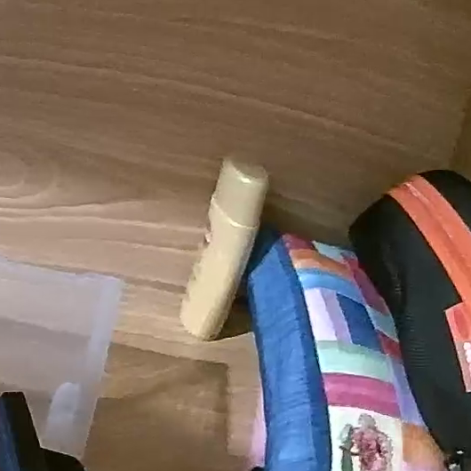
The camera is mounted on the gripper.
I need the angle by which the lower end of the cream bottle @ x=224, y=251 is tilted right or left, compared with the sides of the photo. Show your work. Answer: Ends: lower x=194, y=338; upper x=249, y=163
Result: 17° left
